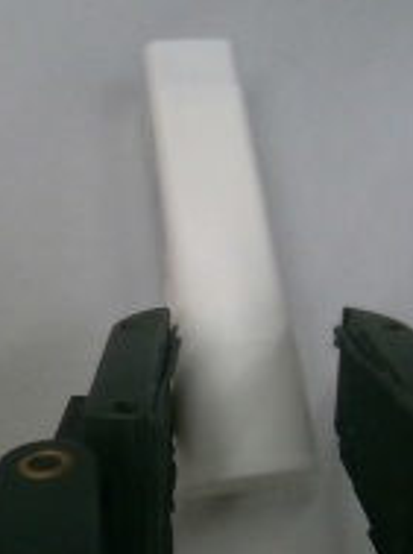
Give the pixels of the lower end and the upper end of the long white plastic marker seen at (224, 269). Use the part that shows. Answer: (254, 489) and (191, 36)
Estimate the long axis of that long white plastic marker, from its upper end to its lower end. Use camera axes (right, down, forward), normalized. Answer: (0.11, 0.88, -0.46)
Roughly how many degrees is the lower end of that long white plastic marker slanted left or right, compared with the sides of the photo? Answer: 8 degrees right
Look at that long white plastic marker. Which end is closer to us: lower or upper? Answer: lower
